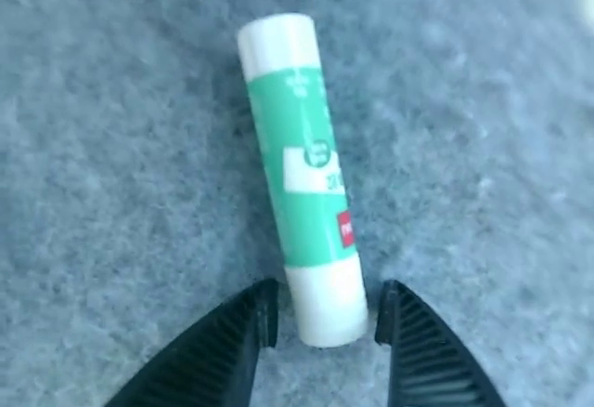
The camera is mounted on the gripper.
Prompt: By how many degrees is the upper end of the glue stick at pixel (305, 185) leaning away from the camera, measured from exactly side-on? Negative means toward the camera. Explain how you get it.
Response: Ends: upper (269, 16); lower (338, 345)
Axis, lower to upper (right, down, forward): [-0.21, -0.98, -0.07]
Result: -2

